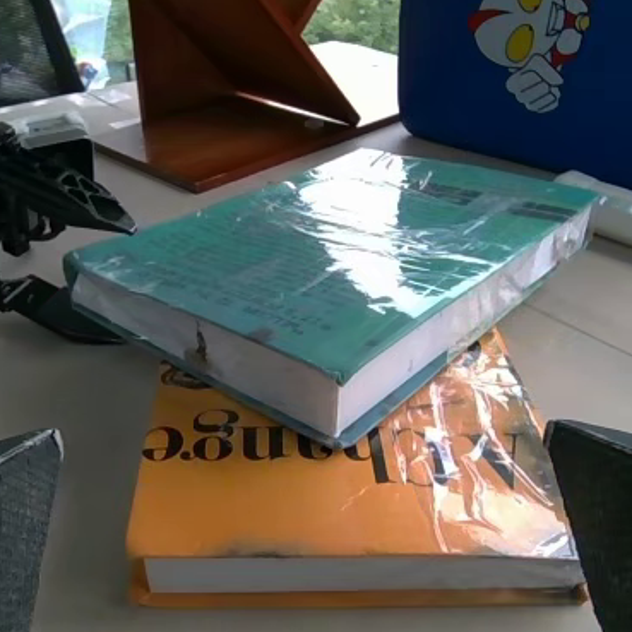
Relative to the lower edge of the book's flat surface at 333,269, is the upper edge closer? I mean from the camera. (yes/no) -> No.
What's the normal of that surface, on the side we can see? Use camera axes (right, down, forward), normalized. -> x=0.02, y=-0.89, z=-0.46
